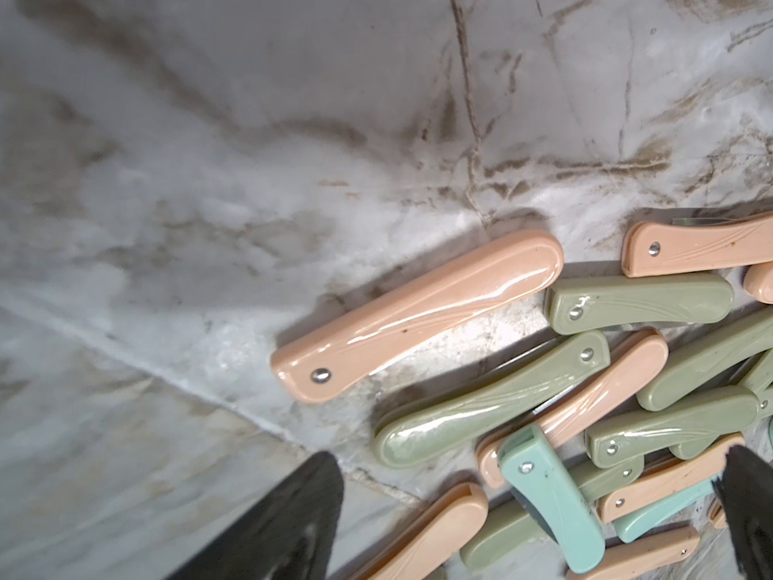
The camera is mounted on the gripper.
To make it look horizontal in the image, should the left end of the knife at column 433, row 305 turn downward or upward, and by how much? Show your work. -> Ends: left column 277, row 383; right column 559, row 243
Result: Turn it 26° up
